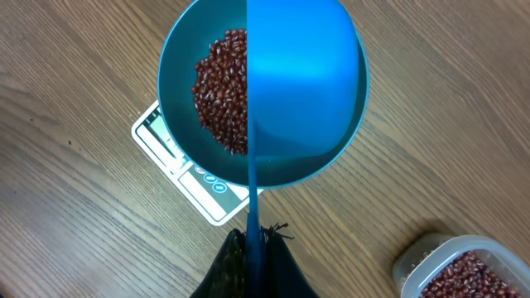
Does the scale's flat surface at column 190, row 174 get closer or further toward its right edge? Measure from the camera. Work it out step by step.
Normal (right, down, forward): [-0.10, 0.11, -0.99]
Result: closer
